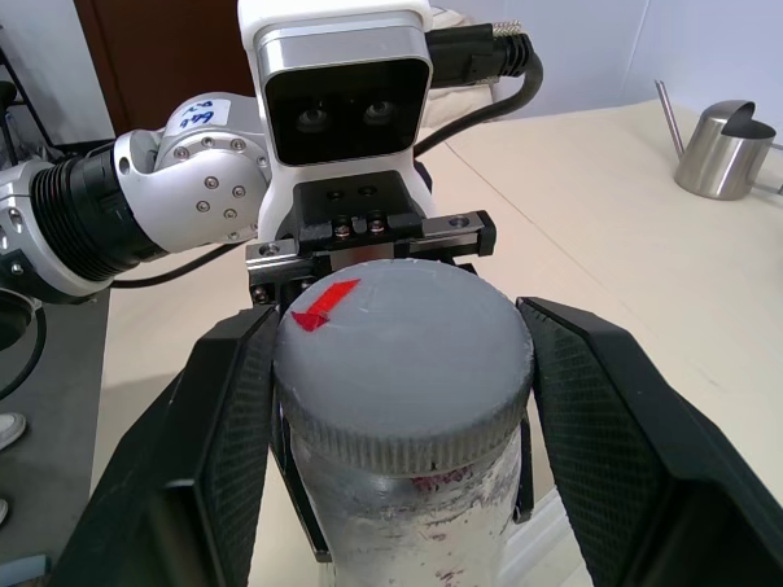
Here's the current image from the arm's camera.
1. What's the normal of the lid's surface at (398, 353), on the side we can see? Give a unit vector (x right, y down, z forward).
[-0.03, -0.74, -0.67]
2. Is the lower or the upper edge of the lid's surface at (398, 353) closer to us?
lower
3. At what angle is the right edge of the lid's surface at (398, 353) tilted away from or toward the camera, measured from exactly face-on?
1° toward
